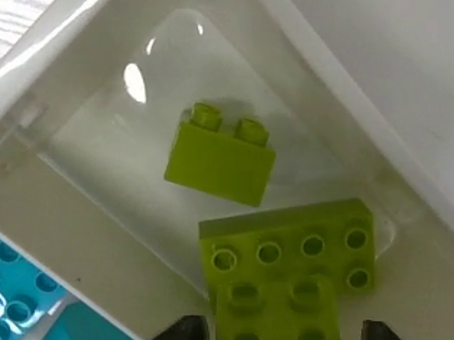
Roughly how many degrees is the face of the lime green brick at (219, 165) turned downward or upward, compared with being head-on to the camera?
9 degrees downward
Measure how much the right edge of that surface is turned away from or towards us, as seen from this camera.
1 degree away from us
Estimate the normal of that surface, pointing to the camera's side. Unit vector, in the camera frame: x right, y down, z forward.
(0.03, 0.16, -0.99)
